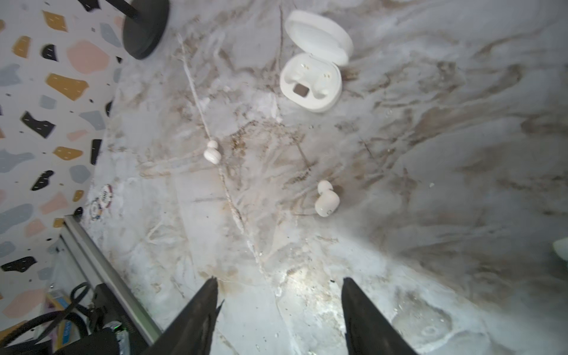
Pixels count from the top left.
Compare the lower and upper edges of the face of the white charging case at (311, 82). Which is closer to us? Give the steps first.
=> Normal (right, down, forward): (-0.41, -0.15, -0.90)
Result: lower
